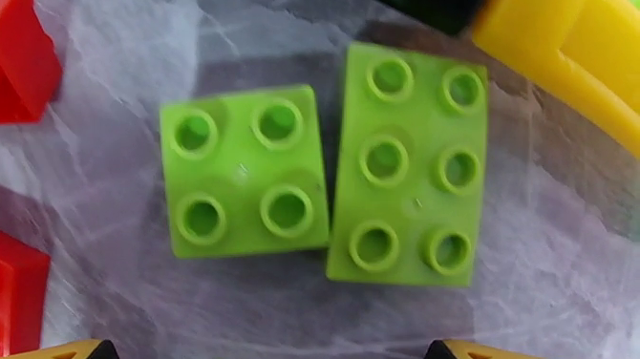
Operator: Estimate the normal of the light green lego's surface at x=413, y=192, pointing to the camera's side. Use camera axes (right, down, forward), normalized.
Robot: (0.06, 0.00, -1.00)
